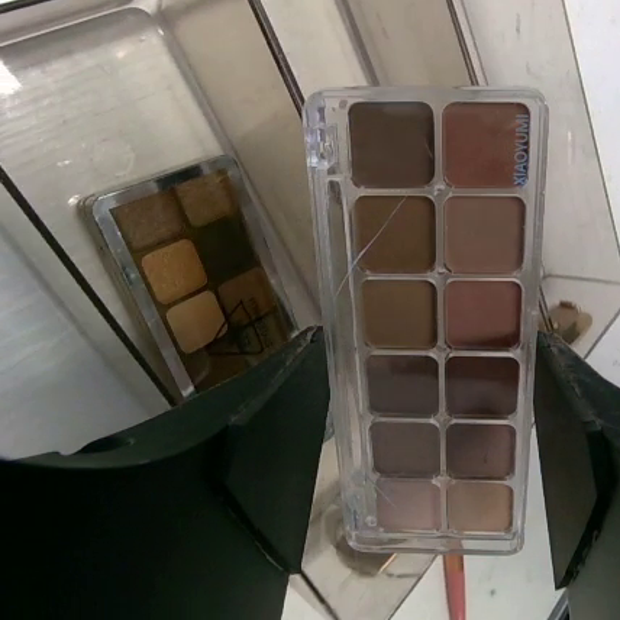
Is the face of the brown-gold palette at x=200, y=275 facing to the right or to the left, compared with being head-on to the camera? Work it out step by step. Normal (right, down, forward): x=0.53, y=0.15, z=-0.84
Result: right
